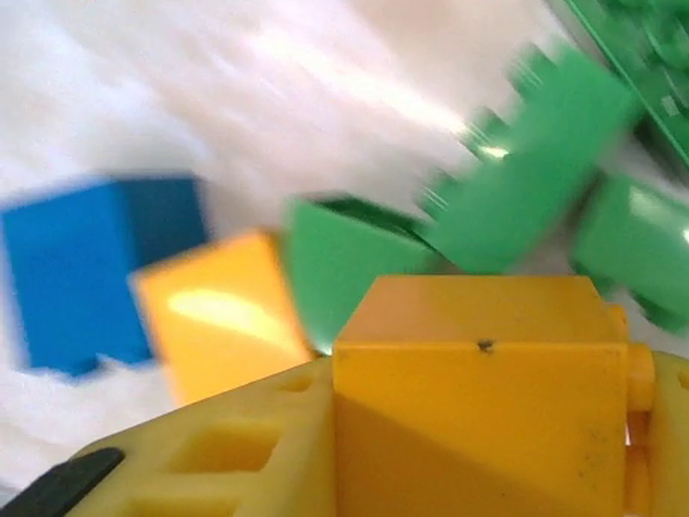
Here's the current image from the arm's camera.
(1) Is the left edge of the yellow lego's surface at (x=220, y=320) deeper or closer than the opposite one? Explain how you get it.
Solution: Normal (right, down, forward): (-0.34, 0.13, -0.93)
Result: Deeper.
